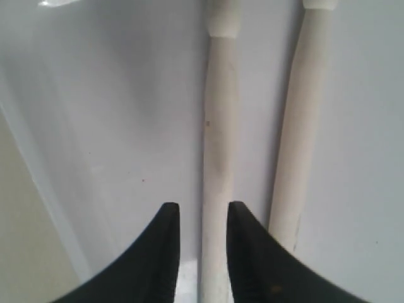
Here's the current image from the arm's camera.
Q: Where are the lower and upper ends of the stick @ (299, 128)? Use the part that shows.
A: (282, 249) and (318, 0)
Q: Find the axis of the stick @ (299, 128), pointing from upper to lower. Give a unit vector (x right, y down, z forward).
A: x=-0.05, y=0.95, z=0.31
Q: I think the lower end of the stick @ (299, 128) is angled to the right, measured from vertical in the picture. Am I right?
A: No.
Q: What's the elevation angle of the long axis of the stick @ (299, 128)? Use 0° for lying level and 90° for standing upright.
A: 0°.
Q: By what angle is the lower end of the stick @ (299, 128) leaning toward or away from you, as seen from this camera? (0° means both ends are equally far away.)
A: 14° away.
